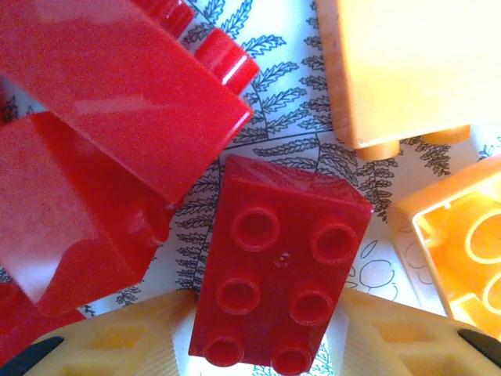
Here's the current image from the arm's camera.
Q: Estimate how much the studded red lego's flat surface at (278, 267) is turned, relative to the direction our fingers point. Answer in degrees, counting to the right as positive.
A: 2
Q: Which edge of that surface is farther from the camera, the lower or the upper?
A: Lower
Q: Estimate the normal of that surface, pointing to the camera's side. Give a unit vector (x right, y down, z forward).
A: (0.02, 0.39, -0.92)
